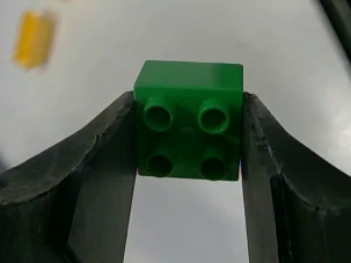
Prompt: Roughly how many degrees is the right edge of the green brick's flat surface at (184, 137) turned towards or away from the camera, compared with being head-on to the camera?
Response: 5 degrees towards.

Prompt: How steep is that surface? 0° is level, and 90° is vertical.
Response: 43 degrees.

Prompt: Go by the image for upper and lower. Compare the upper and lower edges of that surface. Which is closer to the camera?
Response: Upper.

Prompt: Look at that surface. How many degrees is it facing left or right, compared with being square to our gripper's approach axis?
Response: 1 degree left.

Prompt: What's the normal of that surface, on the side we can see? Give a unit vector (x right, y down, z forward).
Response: (-0.08, 0.56, -0.82)

